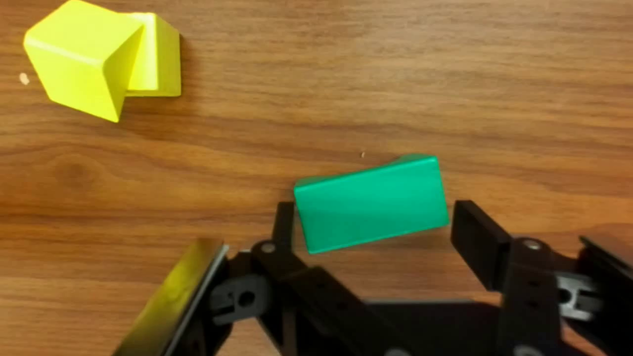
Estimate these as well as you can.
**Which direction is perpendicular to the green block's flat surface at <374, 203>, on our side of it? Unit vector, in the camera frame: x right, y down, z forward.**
(-0.01, 0.12, -0.99)

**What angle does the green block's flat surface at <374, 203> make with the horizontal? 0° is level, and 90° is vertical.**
2°

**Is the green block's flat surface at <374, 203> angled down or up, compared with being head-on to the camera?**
Down

